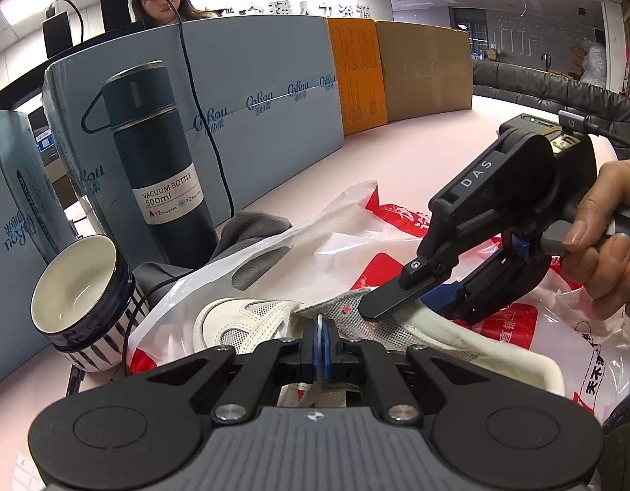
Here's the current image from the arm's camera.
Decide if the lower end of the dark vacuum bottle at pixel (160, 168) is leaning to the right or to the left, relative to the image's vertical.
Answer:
to the right
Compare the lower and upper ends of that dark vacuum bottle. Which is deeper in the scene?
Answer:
the lower end
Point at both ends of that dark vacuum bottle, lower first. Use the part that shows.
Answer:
(196, 268) and (136, 66)
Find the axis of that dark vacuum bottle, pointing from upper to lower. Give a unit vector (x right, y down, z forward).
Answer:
x=0.11, y=0.83, z=0.55
